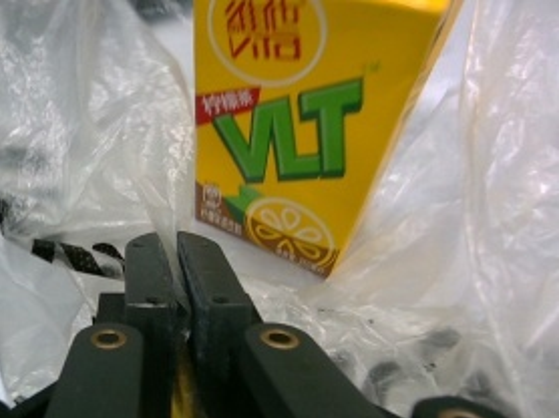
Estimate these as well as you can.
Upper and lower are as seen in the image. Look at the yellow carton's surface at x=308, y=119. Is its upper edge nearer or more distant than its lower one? Nearer
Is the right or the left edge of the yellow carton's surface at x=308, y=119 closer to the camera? The right edge
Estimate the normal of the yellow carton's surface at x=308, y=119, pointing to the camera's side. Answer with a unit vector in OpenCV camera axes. x=-0.39, y=0.63, z=-0.67
